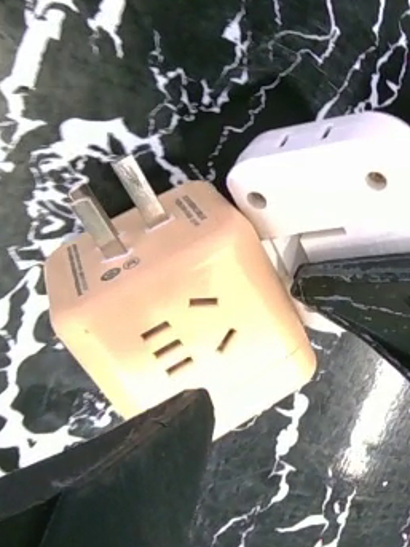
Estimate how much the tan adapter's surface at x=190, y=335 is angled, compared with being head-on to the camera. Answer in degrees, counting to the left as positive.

-5

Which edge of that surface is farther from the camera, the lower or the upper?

The lower edge.

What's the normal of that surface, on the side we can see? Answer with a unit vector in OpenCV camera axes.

[0.10, 0.30, -0.95]

